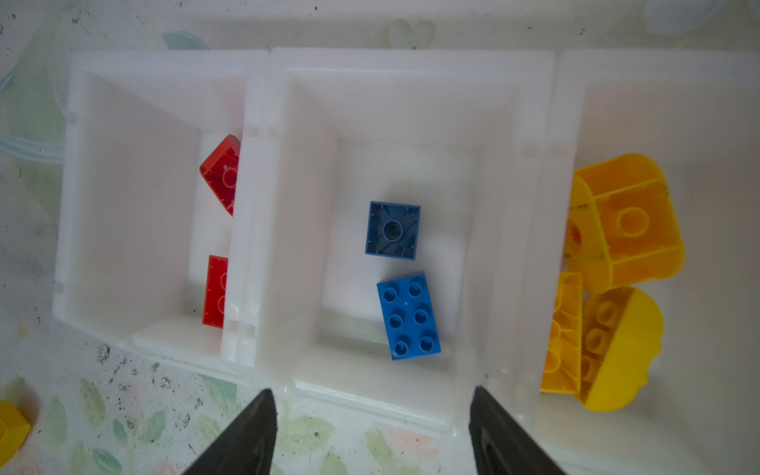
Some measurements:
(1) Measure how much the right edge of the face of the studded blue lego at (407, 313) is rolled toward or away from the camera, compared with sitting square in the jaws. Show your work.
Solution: Normal (right, down, forward): (-0.14, -0.03, -0.99)
Line between the fingertips: (1.00, 0.01, 0.02)
Result: 9° toward the camera
